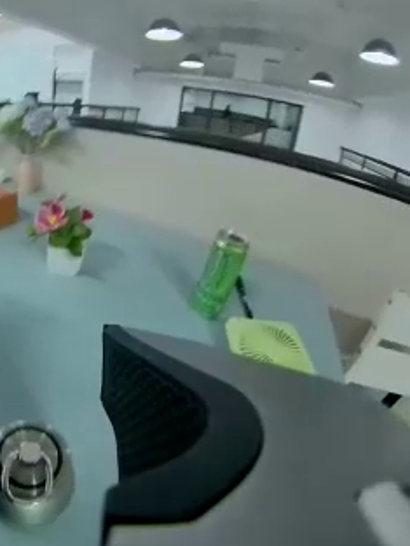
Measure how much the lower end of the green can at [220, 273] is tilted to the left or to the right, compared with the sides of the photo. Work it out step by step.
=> Ends: lower [201, 314]; upper [236, 231]
Result: 23° to the left.
